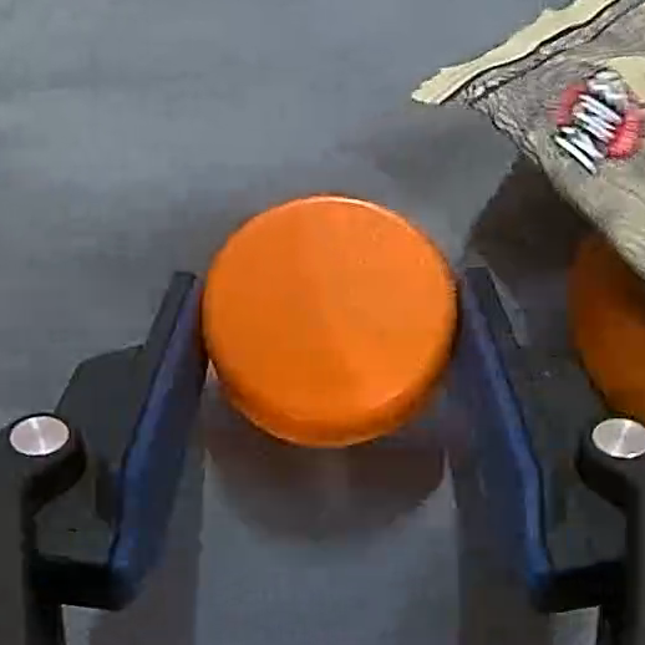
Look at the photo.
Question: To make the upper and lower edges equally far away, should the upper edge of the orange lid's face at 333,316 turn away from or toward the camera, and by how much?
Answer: Turn it 26 degrees toward the camera.

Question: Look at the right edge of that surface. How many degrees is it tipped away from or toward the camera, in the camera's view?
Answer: 3 degrees away from the camera.

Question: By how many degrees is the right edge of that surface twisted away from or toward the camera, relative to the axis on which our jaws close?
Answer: 1 degree away from the camera.

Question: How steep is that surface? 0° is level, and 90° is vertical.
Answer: 3 degrees.

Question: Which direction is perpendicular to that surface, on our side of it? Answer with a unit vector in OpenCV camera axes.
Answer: [0.03, -0.44, -0.90]

